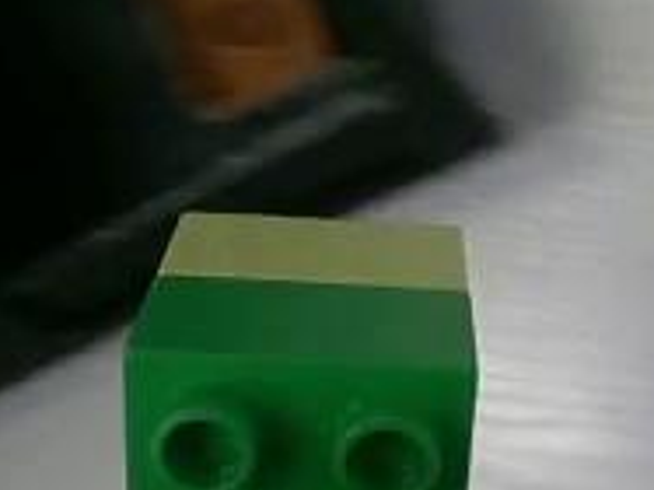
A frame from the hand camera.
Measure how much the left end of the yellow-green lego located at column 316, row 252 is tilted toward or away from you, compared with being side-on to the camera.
away by 3°

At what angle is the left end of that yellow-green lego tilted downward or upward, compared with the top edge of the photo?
up by 3°

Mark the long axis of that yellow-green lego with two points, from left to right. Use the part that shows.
column 163, row 244 and column 468, row 261

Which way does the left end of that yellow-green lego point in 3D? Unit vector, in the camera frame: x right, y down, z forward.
x=-1.00, y=-0.05, z=0.04

